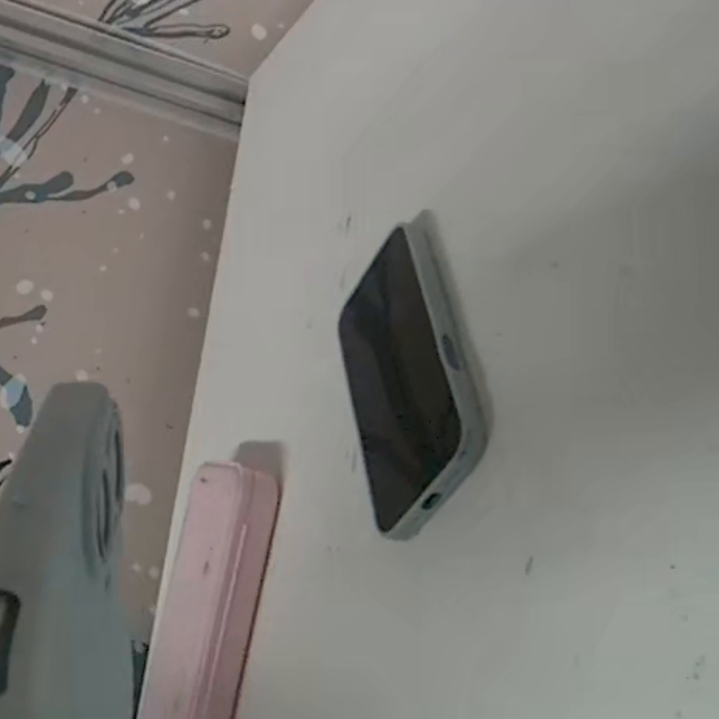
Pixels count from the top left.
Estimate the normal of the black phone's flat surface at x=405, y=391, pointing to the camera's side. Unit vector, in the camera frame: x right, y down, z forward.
x=-0.87, y=-0.25, z=-0.43
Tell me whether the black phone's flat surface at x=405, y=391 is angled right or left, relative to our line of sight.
Left
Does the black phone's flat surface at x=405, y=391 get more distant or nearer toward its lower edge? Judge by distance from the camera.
Nearer
